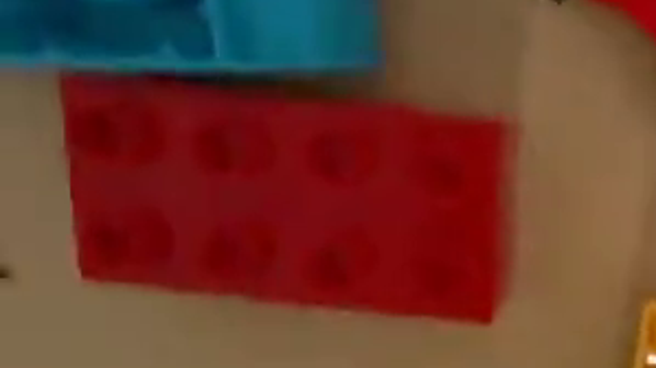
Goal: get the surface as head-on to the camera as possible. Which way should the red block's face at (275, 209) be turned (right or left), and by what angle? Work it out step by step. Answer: Normal (right, down, forward): [-0.34, 0.14, -0.93]
Result: Turn it 23 degrees right.
